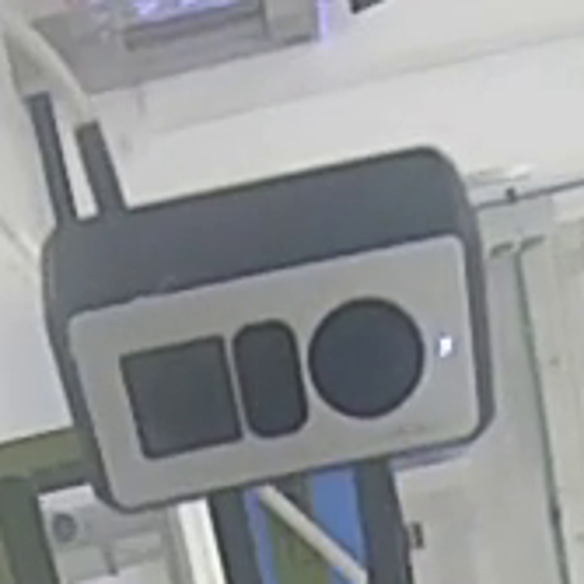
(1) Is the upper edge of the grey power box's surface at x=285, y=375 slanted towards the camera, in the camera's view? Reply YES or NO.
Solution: YES
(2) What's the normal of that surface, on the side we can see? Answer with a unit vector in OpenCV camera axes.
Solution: [0.01, 0.34, -0.94]
